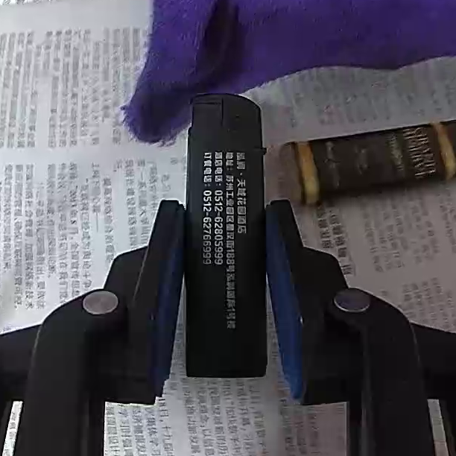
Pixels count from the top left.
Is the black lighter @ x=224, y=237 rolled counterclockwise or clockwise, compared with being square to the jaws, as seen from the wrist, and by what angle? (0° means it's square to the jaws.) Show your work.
Ends: upper x=225, y=94; lower x=223, y=378
Axis, lower to upper (right, down, forward): x=0.00, y=-0.98, z=0.19
Fingers: x=-0.02, y=-0.52, z=0.85
Result: 0 degrees

